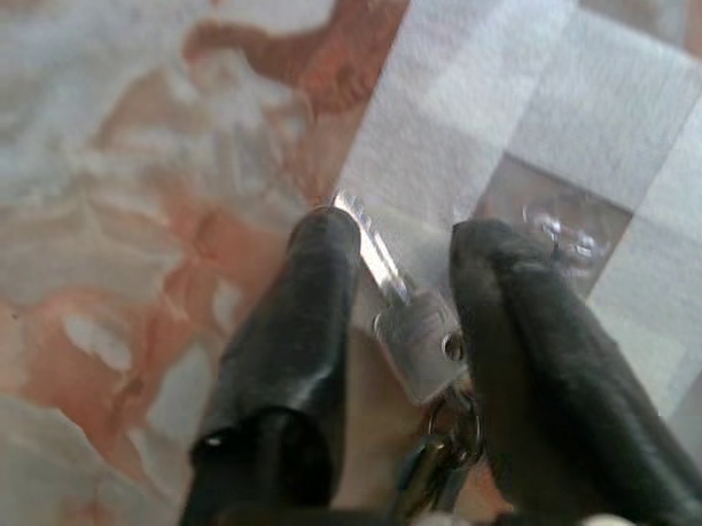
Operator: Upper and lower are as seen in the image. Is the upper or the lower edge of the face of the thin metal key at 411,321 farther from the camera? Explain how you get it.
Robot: Normal (right, down, forward): (-0.25, 0.18, -0.95)
Result: lower
